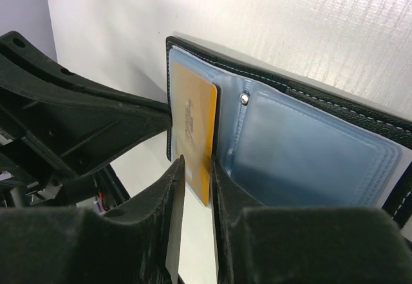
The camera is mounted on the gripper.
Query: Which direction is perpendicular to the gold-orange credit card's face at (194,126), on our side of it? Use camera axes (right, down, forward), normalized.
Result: x=-0.84, y=0.24, z=-0.49
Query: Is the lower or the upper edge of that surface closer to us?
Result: The upper edge
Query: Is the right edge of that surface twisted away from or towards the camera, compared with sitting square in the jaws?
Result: Towards the camera
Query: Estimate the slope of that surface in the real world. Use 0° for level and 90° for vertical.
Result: 6 degrees
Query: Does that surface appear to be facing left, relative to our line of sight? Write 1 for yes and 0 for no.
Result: 1
